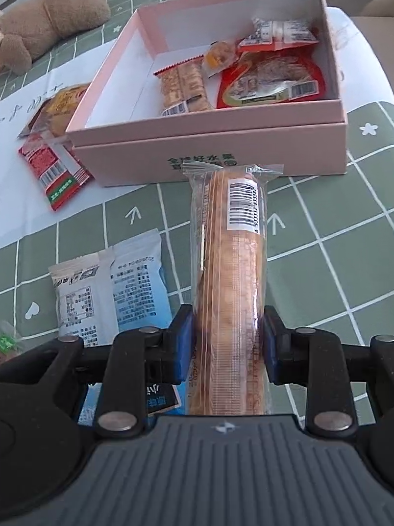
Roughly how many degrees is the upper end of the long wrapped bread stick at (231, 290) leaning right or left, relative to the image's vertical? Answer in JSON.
{"direction": "right", "degrees": 2}
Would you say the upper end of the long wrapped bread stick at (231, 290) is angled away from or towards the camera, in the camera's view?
Away
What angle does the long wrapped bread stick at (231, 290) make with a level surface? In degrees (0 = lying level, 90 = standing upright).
1 deg
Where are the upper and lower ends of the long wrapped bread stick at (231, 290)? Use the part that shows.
(235, 162) and (227, 416)
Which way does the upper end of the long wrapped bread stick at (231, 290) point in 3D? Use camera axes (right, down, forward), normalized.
[0.07, -0.92, 0.39]
